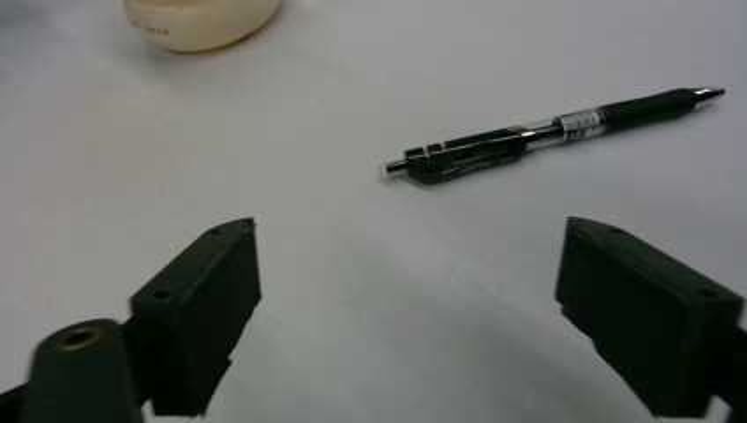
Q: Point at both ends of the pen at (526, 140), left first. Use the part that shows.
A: (382, 177) and (724, 88)
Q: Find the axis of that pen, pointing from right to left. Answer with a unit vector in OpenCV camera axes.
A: [-0.97, 0.25, -0.02]
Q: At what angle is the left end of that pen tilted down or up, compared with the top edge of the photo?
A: 15° down.
